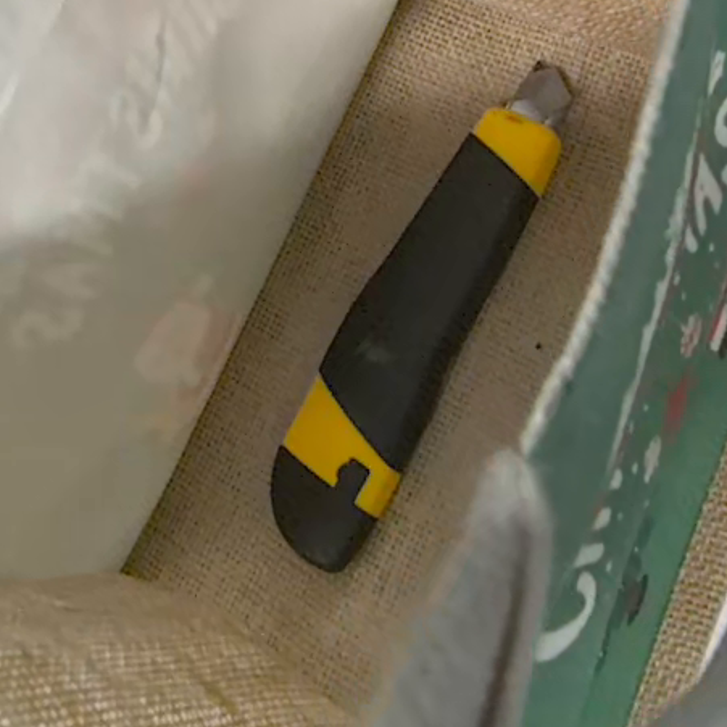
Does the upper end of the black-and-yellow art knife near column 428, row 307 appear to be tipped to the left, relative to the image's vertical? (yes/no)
no
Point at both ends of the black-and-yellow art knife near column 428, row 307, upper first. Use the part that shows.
column 553, row 67 and column 297, row 556
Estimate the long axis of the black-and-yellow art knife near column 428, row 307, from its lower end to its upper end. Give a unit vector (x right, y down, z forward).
[0.50, -0.86, 0.01]
